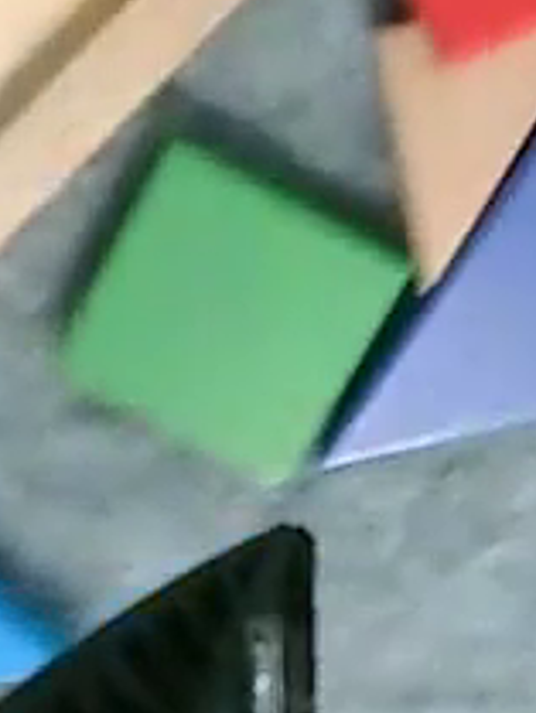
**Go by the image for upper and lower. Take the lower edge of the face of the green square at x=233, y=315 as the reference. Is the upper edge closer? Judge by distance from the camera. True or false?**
true

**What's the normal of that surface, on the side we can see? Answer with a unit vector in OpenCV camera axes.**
x=-0.02, y=0.28, z=-0.96

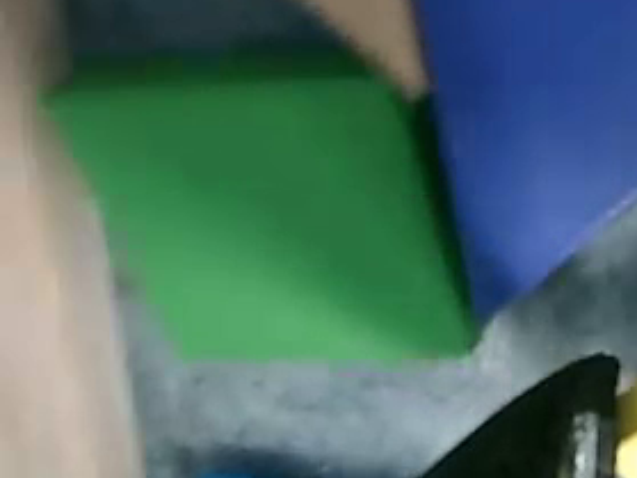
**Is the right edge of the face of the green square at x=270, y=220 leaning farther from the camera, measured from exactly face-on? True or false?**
false

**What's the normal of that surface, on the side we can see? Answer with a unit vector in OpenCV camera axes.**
x=-0.38, y=0.57, z=-0.72

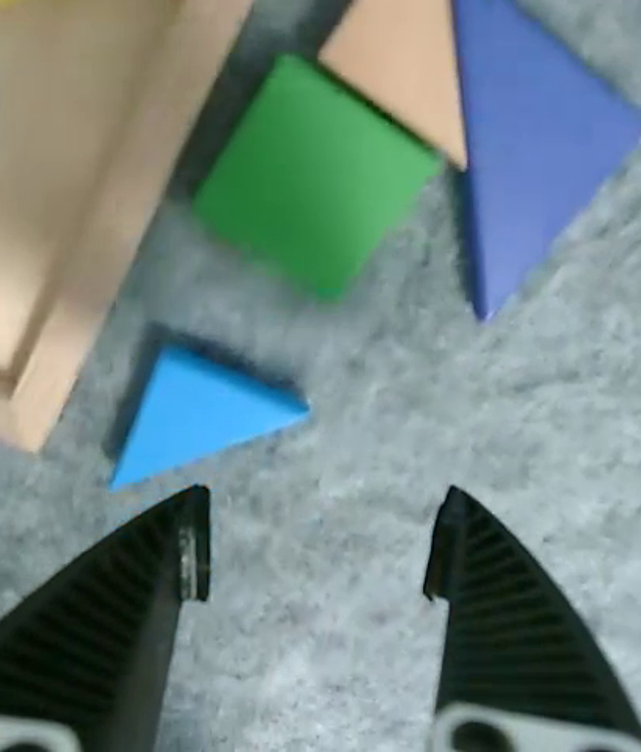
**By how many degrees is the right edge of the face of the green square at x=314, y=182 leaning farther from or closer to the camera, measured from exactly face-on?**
farther from the camera by 3°

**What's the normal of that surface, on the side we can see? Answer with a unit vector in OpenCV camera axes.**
x=0.06, y=0.32, z=-0.95

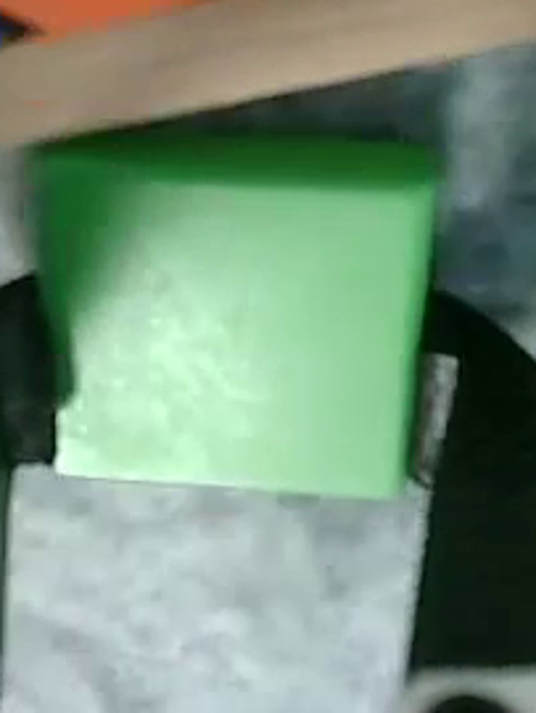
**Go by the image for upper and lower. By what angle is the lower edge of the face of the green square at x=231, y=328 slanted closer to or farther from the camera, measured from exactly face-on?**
farther from the camera by 34°

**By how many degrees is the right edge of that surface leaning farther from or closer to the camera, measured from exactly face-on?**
closer to the camera by 10°

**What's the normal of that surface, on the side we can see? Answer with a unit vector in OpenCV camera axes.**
x=-0.11, y=0.57, z=-0.81

